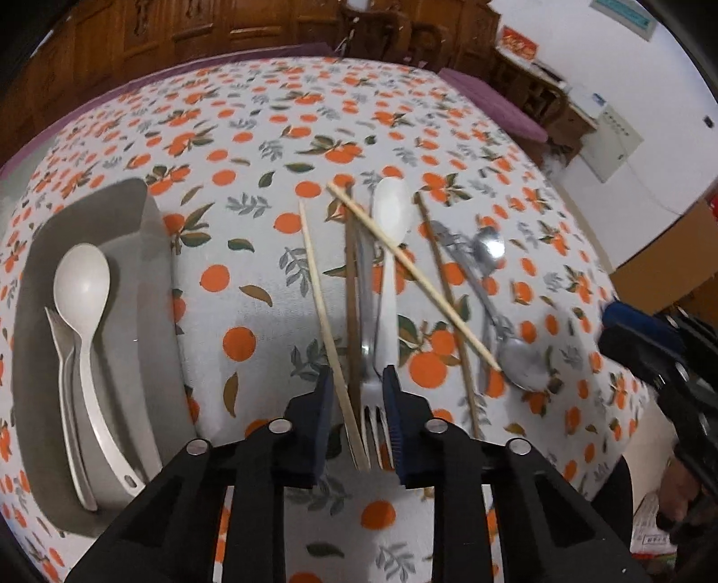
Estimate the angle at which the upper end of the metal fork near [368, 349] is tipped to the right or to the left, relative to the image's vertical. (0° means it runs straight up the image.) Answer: To the left by 3°
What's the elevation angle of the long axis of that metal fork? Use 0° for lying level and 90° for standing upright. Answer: 2°
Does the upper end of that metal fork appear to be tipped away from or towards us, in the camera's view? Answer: Away from us
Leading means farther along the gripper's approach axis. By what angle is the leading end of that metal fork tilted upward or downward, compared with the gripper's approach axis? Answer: Upward by 49°
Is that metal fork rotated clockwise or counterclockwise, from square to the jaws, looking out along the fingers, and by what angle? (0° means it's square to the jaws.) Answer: Counterclockwise by 3°
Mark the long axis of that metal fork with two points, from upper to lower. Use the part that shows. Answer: [362, 229] and [374, 469]
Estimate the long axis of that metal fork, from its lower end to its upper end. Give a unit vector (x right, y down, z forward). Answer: x=-0.04, y=-0.88, z=0.48
